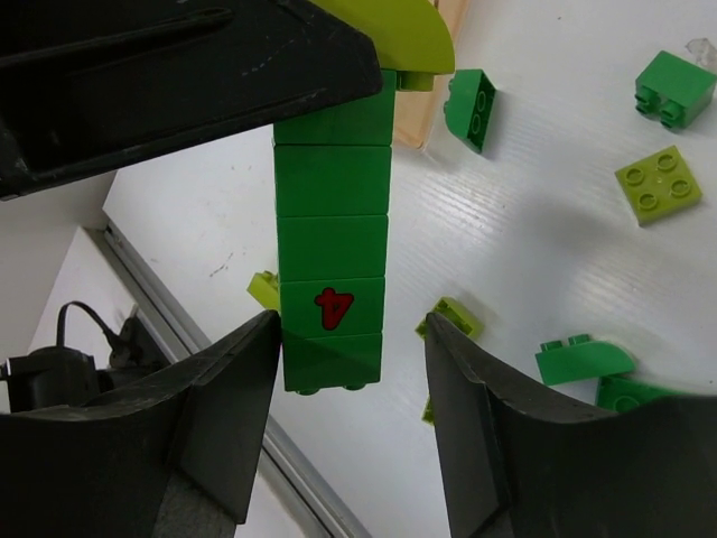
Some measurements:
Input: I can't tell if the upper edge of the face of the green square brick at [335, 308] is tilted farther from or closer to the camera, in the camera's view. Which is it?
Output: closer to the camera
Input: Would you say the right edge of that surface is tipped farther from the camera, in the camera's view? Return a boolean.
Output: true
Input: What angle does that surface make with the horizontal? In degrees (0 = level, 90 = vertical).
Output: 52°
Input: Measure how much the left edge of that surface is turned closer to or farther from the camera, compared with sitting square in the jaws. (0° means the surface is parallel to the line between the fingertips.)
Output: closer to the camera by 13°
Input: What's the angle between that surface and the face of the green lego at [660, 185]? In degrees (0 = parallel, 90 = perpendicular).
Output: 52°
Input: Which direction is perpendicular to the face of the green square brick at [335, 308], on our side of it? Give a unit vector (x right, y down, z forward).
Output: (0.19, 0.34, -0.92)
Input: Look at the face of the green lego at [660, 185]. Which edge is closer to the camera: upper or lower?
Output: the lower edge
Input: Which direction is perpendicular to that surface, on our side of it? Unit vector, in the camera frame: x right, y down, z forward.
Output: (-0.55, -0.10, -0.83)
